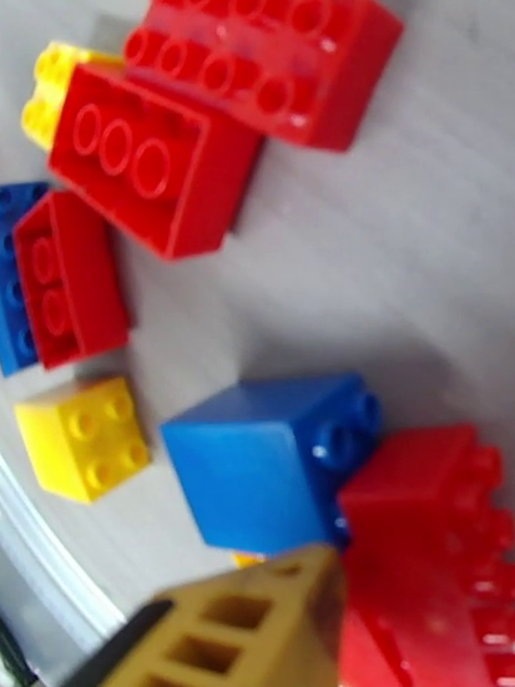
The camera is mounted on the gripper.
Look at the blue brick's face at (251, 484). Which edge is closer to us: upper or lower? the upper edge
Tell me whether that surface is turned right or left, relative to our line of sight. left
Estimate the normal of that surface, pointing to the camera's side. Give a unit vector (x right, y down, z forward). [-0.59, 0.24, -0.77]
